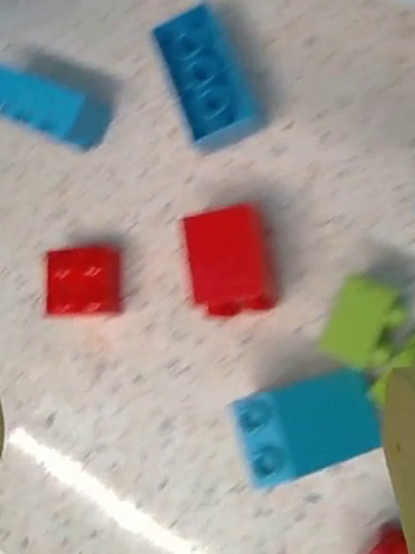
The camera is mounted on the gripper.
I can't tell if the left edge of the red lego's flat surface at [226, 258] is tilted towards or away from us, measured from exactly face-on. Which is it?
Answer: away
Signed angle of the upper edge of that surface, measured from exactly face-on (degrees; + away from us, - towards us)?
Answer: 6
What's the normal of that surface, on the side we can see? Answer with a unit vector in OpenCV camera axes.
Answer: (-0.31, -0.08, -0.95)
